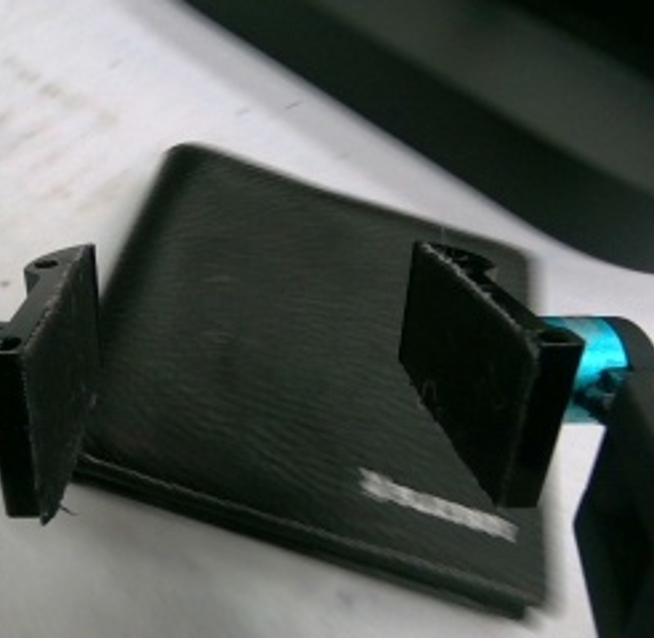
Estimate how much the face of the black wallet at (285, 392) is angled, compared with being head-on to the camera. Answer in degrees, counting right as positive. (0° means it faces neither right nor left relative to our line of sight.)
16

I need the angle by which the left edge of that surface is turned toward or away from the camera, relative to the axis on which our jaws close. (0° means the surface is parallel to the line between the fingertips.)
8° toward

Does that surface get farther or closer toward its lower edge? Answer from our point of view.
closer

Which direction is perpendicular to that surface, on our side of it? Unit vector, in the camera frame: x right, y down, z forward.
(0.31, -0.52, -0.80)

